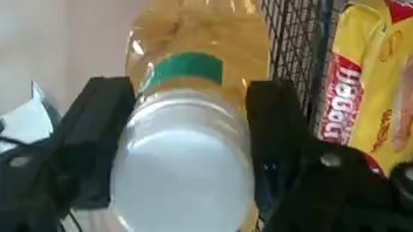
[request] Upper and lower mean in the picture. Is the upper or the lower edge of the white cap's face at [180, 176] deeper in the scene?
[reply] Lower
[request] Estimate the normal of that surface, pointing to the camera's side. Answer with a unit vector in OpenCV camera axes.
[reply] (-0.06, 0.52, -0.85)
